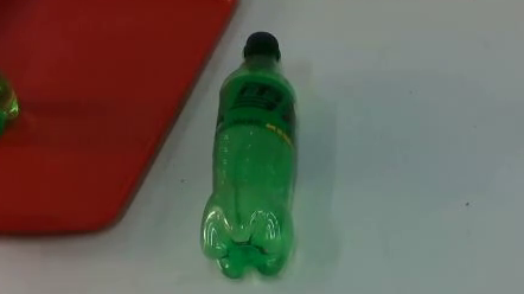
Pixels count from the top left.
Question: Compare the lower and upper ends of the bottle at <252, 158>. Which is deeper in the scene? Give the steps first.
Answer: Ends: upper <261, 32>; lower <244, 278>
Axis, lower to upper (right, down, forward): [0.05, -0.71, 0.70]
Result: Upper

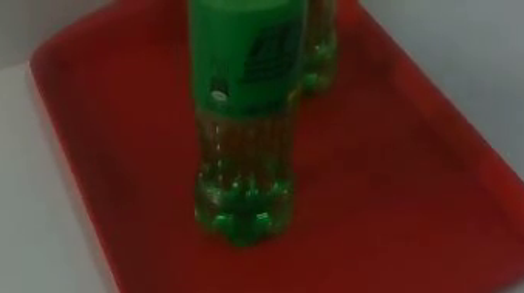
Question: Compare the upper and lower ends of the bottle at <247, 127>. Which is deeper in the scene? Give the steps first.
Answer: Ends: upper <253, 0>; lower <242, 245>
Axis, lower to upper (right, down, forward): [0.03, -0.73, -0.69]
Result: Lower

